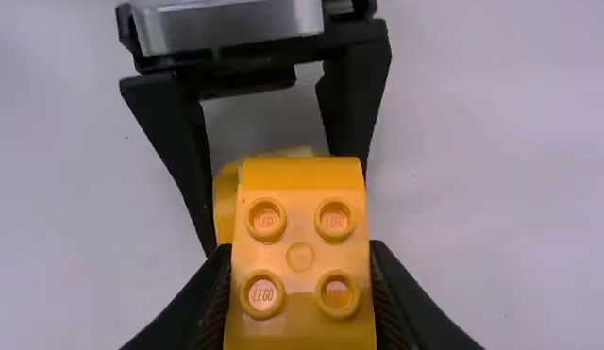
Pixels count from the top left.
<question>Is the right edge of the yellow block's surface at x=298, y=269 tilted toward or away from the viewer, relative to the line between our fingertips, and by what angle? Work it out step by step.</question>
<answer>Normal (right, down, forward): x=-0.01, y=-0.34, z=-0.94
Line between the fingertips: x=1.00, y=-0.01, z=-0.02
Result: away from the viewer by 1 degree</answer>
